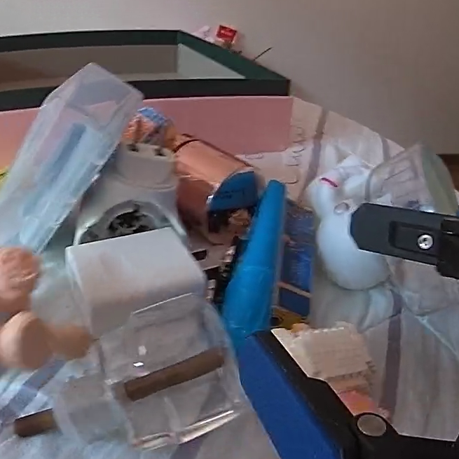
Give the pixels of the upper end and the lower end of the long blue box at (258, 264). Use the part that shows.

(274, 180) and (237, 347)

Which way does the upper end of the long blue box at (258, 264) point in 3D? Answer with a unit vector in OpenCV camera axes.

x=0.19, y=-0.63, z=0.75

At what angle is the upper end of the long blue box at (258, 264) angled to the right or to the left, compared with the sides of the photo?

12 degrees right

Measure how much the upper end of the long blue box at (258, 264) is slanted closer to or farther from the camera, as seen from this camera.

48 degrees farther

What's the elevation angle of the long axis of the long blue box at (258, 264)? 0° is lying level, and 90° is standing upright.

8 degrees

